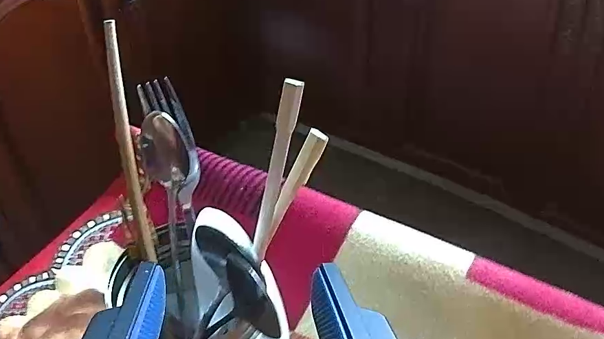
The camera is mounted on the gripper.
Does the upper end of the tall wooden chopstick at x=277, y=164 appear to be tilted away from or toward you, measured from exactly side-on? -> Toward me
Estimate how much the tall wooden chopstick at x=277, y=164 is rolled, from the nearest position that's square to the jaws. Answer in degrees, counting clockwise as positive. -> 10
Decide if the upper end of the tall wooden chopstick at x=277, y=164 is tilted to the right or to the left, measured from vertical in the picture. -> To the right
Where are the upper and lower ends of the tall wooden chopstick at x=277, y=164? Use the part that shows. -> x=294, y=79 and x=258, y=248
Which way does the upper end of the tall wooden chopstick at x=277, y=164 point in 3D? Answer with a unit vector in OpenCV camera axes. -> (0.22, -0.93, -0.28)
